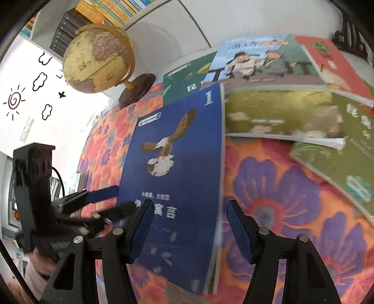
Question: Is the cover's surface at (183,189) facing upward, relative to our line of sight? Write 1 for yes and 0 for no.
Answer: 1

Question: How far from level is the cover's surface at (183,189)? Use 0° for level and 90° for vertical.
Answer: 6°.

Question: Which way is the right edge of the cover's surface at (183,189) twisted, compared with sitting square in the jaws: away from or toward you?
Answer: Toward.

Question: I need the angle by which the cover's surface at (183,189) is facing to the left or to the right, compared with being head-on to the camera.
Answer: 37° left.

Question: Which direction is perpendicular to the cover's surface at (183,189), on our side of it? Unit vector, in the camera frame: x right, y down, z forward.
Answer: x=-0.57, y=-0.35, z=-0.74

